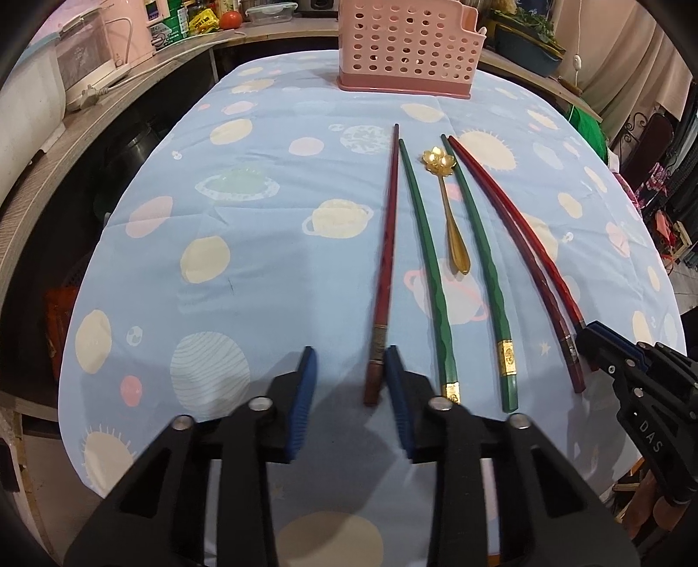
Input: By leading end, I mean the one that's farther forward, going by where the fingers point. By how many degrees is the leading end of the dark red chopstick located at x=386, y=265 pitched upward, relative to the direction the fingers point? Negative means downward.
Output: 47
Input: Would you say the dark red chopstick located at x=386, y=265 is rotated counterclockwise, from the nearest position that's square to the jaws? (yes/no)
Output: no
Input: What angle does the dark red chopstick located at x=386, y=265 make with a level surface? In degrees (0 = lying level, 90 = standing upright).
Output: 0 degrees
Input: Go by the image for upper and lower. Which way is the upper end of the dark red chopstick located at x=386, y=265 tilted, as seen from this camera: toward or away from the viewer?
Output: away
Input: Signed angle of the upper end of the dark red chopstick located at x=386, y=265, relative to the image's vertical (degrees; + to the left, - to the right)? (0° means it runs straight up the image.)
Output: -5
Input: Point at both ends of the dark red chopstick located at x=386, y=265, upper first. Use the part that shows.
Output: x=396, y=124 and x=369, y=407
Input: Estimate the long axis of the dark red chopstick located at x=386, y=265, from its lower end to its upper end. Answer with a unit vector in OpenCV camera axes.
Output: (0.15, -0.88, 0.45)
